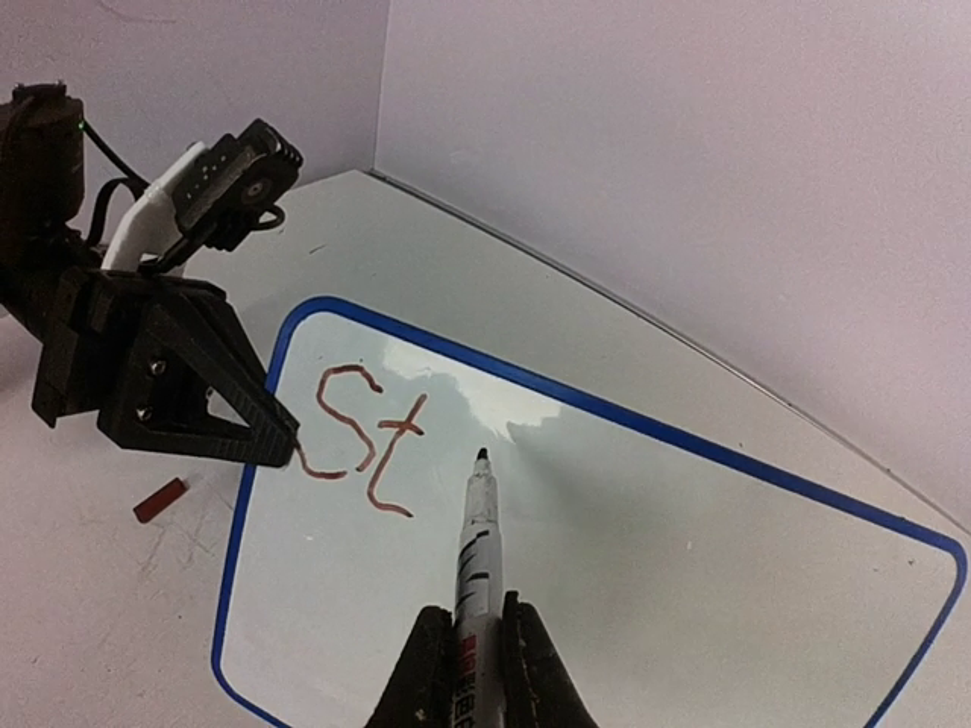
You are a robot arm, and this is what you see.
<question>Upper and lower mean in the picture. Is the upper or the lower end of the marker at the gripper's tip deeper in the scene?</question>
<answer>The upper end</answer>
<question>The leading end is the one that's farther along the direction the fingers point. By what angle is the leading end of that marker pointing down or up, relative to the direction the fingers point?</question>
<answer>5° down</answer>
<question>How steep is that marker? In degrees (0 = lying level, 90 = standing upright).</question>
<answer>20°</answer>
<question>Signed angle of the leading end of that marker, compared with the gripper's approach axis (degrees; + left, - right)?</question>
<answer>-2</answer>
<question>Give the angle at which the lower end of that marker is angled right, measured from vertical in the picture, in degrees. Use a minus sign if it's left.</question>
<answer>-2</answer>
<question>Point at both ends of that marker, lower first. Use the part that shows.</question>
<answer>(475,727) and (484,448)</answer>
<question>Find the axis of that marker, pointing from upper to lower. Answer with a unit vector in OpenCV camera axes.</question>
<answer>[-0.01, 0.36, -0.93]</answer>
